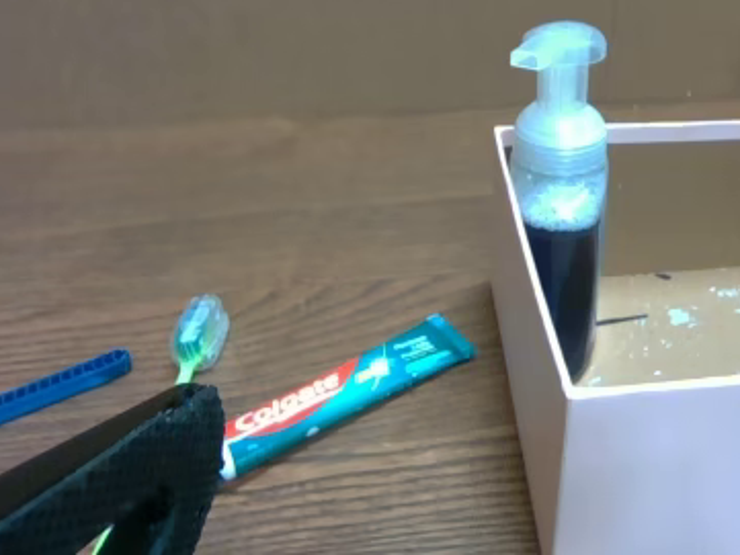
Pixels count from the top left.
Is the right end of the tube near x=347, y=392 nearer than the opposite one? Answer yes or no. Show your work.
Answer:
Ends: right x=466, y=330; left x=210, y=462
Axis, left to right (right, down, forward): x=0.84, y=-0.34, z=0.43
Result: no
